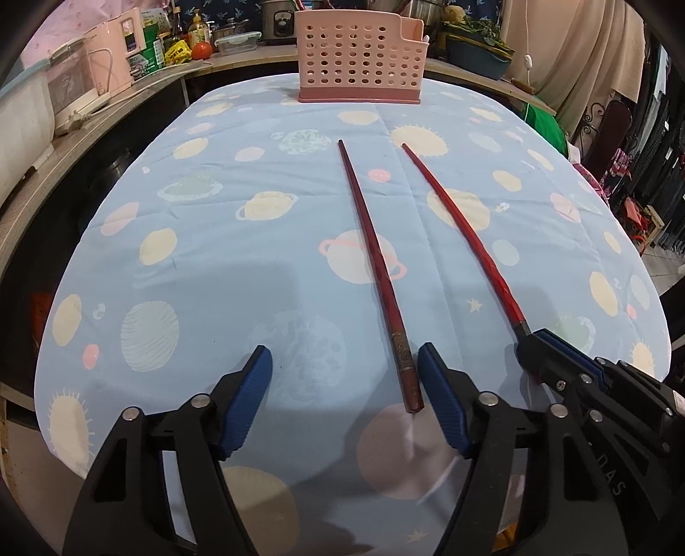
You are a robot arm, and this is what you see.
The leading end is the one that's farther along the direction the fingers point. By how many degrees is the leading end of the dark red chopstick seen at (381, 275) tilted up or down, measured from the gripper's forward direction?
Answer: up by 41 degrees
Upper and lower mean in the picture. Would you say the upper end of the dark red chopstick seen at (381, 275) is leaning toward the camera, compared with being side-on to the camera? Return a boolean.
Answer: false
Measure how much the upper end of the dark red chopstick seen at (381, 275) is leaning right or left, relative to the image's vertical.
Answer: left by 16 degrees
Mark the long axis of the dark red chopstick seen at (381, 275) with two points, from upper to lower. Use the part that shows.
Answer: (339, 139) and (416, 412)
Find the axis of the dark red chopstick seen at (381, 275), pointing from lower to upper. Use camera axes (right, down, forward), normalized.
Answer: x=-0.15, y=-0.82, z=0.55
